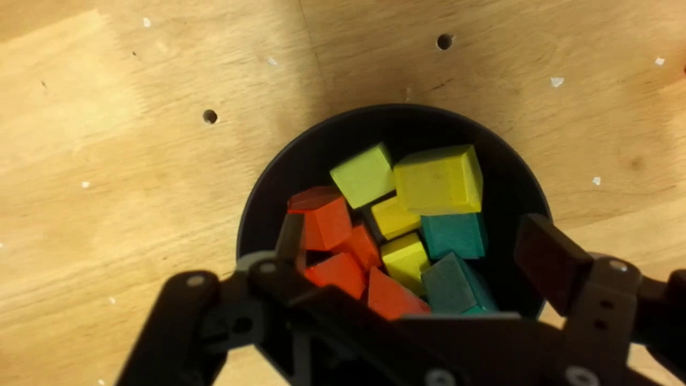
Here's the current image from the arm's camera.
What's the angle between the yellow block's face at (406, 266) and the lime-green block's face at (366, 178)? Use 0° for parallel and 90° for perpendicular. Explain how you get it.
Normal (right, down, forward): x=-0.08, y=0.17, z=-0.98
Other normal: x=-0.01, y=0.27, z=-0.96
Result: 7°
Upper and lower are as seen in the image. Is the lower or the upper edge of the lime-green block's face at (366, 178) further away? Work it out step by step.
Normal (right, down, forward): x=-0.01, y=0.27, z=-0.96
Result: the lower edge
